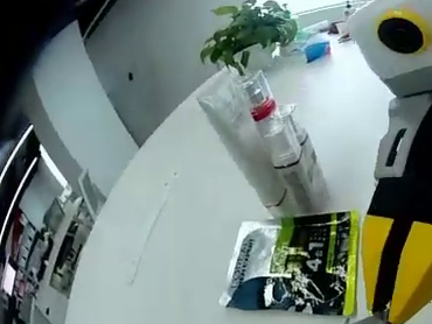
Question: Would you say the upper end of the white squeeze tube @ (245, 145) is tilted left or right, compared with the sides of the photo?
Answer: left

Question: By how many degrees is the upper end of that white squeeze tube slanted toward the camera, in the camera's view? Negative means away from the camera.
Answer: 23

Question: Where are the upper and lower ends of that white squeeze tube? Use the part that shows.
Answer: (212, 77) and (284, 212)

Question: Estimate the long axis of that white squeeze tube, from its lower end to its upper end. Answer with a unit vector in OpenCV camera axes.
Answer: [-0.54, -0.77, -0.34]

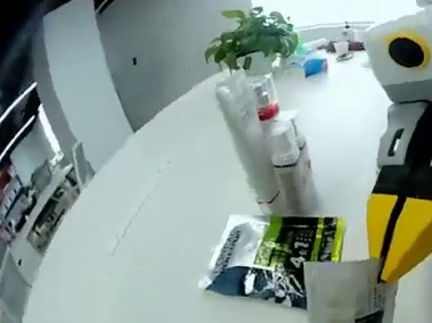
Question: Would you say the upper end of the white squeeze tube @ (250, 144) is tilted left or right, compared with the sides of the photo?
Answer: left

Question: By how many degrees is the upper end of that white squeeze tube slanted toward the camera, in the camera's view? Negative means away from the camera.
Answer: 25

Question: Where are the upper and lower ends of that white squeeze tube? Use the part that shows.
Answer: (227, 74) and (277, 215)

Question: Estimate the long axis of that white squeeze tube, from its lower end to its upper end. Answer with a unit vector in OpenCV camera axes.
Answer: [-0.42, -0.82, -0.39]

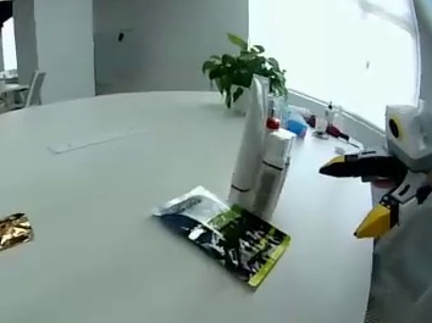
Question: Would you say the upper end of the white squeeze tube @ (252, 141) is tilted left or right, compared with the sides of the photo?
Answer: right

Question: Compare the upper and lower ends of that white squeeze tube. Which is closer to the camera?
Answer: the upper end

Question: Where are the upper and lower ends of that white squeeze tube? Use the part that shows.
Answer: (261, 77) and (237, 204)

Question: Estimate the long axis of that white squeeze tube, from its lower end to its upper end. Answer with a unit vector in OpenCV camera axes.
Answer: [0.19, -0.92, -0.34]

